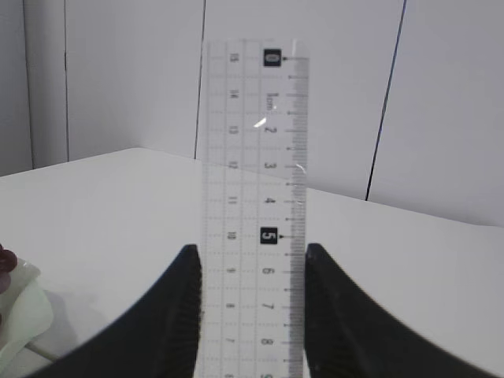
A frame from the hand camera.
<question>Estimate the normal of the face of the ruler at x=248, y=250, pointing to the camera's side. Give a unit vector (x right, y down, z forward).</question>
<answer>(-0.07, 0.06, -1.00)</answer>
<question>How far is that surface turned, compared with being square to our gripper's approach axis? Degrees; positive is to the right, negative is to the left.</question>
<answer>-6</answer>
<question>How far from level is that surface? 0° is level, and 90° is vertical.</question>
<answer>76°</answer>
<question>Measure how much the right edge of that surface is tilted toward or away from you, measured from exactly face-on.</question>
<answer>5° toward</answer>
